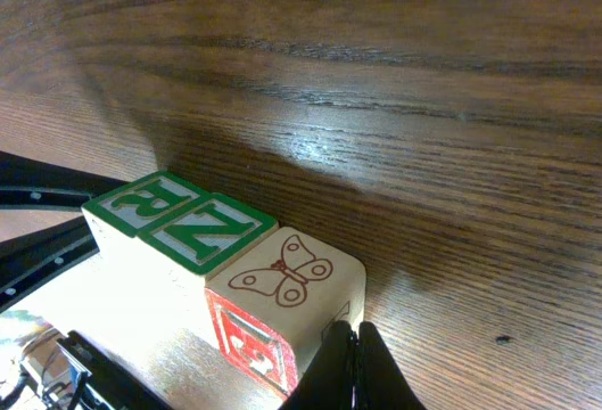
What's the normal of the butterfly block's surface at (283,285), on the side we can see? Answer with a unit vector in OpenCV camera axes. x=-0.03, y=-0.81, z=-0.58
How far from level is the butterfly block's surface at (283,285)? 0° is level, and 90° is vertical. 89°
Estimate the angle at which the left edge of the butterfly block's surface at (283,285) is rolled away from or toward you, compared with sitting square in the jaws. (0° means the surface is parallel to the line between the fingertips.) toward by 3°
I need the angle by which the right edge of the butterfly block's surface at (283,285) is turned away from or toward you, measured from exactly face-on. toward by 5°
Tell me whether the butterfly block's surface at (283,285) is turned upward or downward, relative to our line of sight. up
